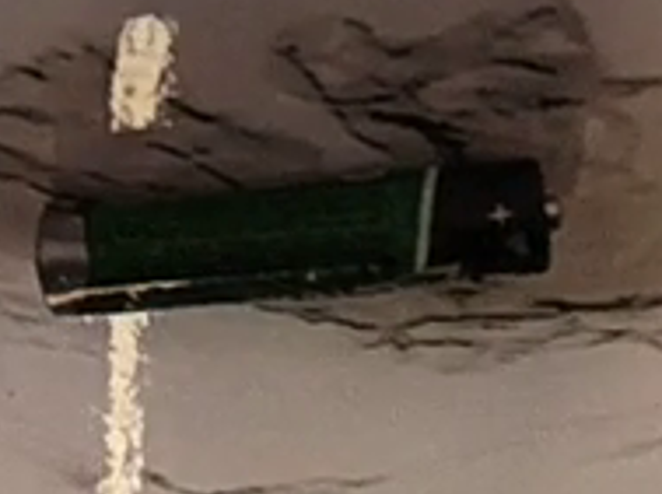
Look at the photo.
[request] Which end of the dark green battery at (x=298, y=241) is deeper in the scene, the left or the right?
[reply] The left end
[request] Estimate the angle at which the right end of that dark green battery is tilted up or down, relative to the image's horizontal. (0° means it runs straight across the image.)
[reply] 7° up
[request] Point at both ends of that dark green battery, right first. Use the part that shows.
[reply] (x=556, y=202) and (x=38, y=263)
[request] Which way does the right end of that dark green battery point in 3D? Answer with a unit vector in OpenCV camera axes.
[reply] x=0.96, y=-0.12, z=-0.26
